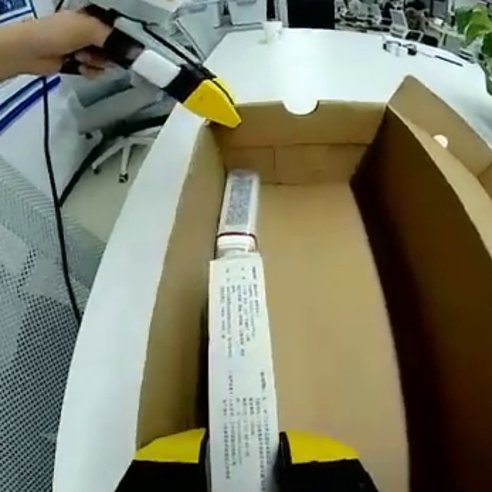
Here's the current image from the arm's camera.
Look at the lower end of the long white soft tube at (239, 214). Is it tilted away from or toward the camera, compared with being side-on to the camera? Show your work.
Ends: lower (234, 259); upper (244, 169)
Axis, upper to lower (right, down, forward): (-0.06, 0.76, -0.64)
Result: toward
